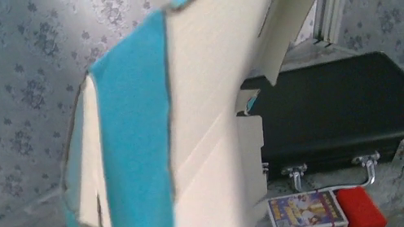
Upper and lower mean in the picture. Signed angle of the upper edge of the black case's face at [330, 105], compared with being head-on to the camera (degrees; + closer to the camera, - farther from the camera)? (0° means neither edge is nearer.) -54
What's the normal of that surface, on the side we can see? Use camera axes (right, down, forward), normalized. (-0.13, -0.79, -0.59)
